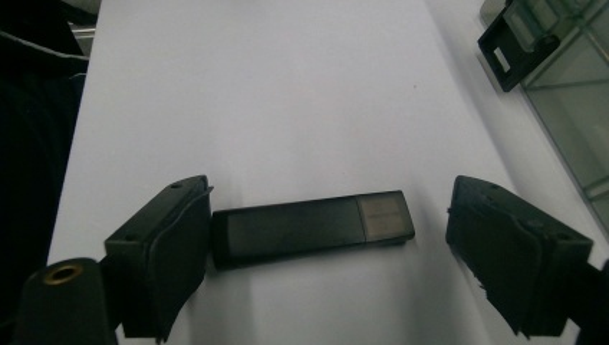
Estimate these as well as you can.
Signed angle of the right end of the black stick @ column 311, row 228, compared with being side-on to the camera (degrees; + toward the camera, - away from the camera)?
-5

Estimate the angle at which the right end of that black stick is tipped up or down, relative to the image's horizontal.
Up by 8 degrees

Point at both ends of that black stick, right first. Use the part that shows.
column 411, row 213 and column 211, row 242

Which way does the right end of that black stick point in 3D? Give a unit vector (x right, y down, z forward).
(0.99, -0.13, 0.08)

